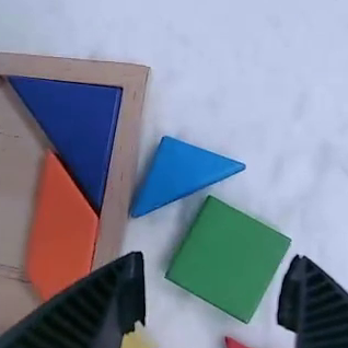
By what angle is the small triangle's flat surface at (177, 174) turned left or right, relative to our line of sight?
5° left.

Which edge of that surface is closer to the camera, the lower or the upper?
Lower.

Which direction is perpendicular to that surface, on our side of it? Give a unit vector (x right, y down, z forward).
(-0.09, -0.16, -0.98)

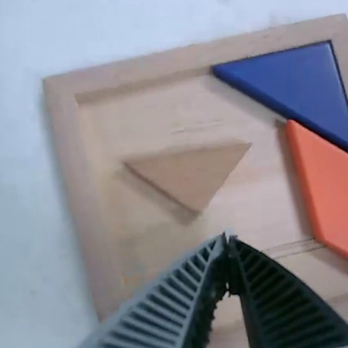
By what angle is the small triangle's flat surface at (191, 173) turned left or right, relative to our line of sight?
3° left.

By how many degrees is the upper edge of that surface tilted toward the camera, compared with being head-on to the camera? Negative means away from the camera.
-5

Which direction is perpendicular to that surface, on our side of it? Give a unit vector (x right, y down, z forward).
(-0.10, -0.09, -0.99)

